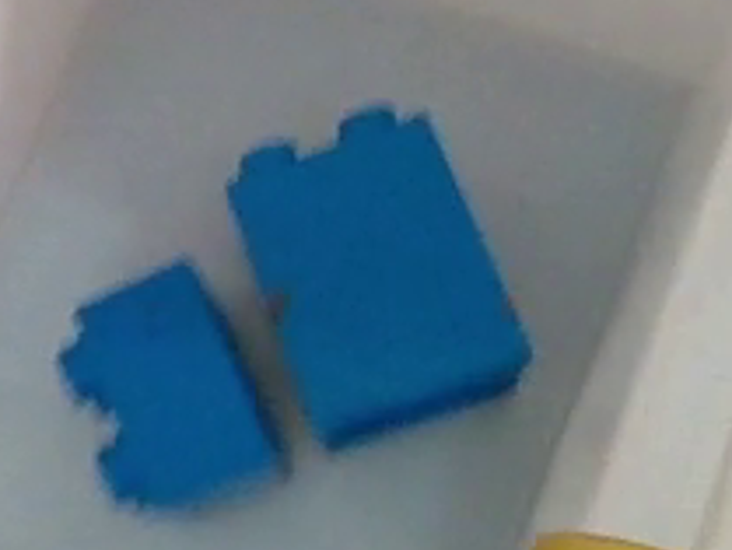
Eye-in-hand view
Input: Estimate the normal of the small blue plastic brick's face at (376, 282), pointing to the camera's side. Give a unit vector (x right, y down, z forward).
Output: (-0.02, -0.24, -0.97)
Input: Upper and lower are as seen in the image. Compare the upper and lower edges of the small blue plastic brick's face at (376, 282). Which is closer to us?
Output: lower
